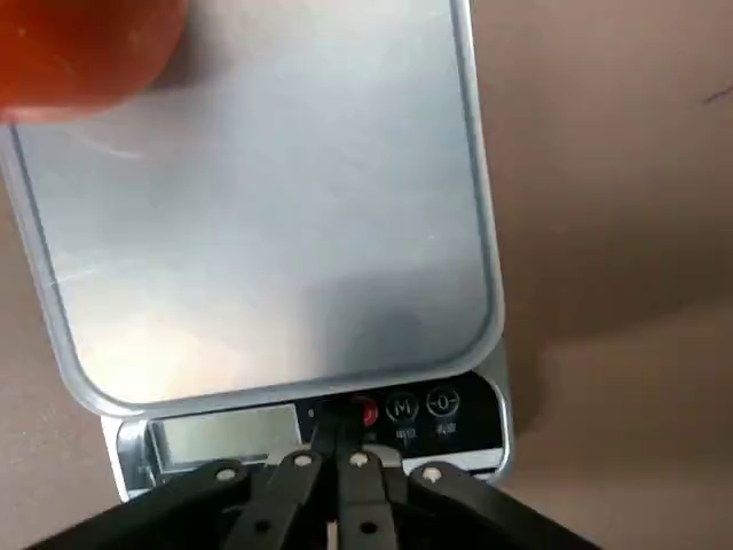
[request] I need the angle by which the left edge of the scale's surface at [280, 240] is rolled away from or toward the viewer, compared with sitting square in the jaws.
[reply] 0 degrees.
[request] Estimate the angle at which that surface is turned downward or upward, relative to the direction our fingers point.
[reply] 1 degree downward.
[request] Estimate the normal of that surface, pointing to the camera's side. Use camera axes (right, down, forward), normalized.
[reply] [-0.03, 0.13, -0.99]
